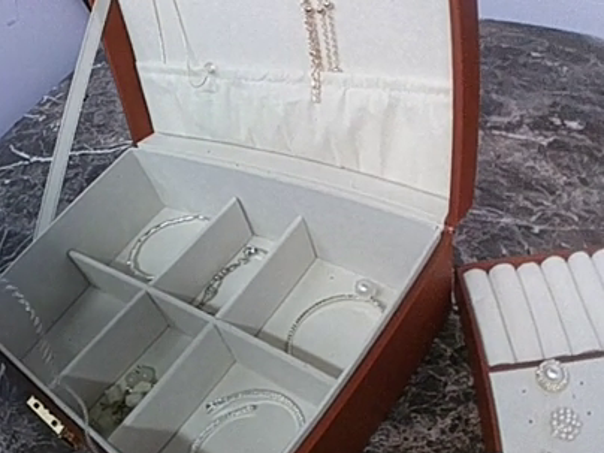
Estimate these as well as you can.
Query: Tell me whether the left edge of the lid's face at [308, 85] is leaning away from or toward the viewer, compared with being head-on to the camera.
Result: Away.
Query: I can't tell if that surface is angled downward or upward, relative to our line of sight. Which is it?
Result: Down.
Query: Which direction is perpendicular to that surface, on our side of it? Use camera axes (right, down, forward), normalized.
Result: x=-0.58, y=0.40, z=-0.71
